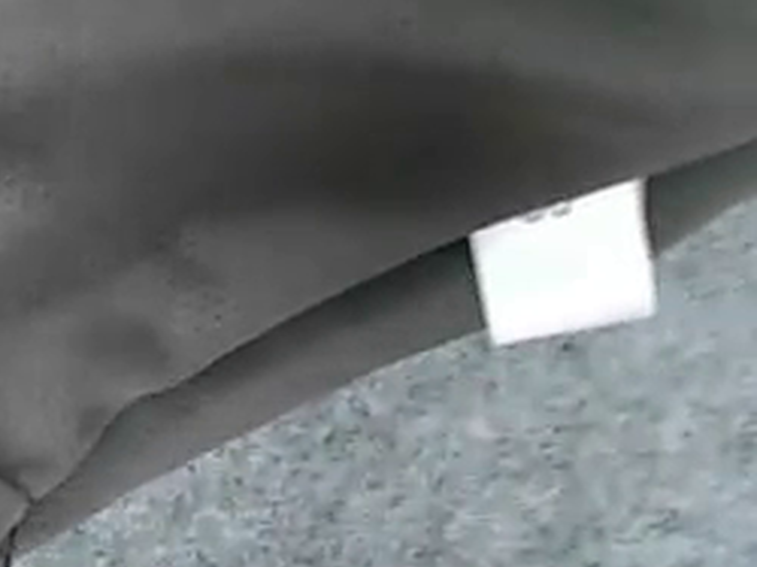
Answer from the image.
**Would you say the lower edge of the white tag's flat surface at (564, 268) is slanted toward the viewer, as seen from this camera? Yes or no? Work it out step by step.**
Normal (right, down, forward): x=0.38, y=0.49, z=-0.78
Result: No.

